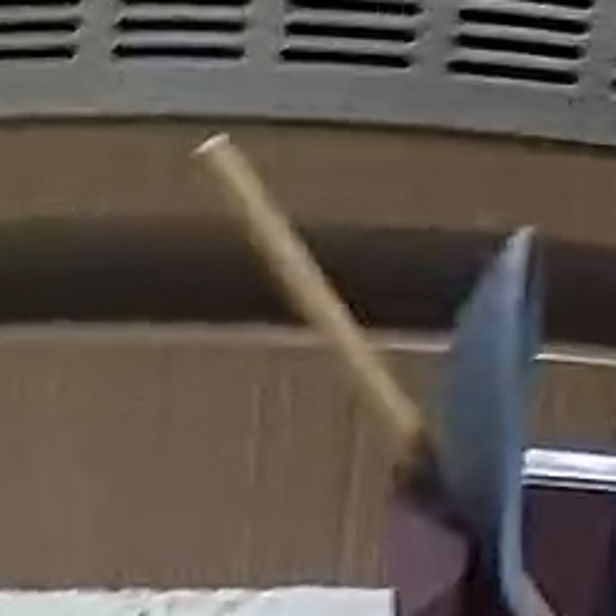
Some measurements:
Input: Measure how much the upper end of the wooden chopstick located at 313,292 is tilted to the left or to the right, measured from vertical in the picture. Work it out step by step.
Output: Ends: upper 205,135; lower 421,451
Result: 34° left
